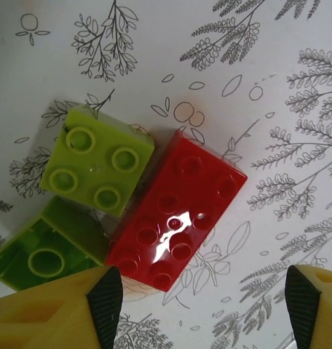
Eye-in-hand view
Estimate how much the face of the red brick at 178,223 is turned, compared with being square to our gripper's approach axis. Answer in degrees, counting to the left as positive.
-10
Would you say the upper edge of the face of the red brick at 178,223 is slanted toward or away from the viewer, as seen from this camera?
toward
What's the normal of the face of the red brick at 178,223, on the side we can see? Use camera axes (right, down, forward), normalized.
(0.07, 0.31, -0.95)
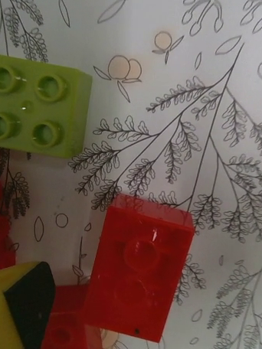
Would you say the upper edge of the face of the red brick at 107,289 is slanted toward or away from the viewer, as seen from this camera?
toward
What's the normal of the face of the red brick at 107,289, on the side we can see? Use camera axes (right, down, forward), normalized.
(-0.12, 0.17, -0.98)
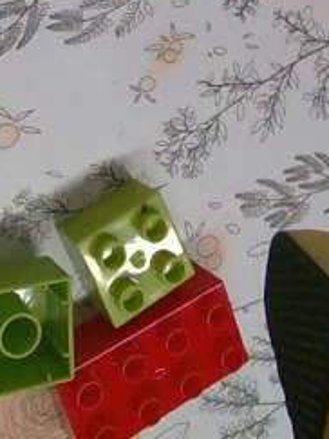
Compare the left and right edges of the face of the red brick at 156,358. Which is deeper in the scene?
right
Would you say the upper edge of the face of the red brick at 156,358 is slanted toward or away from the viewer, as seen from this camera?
toward
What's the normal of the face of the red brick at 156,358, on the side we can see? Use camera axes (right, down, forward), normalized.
(0.47, 0.23, -0.85)
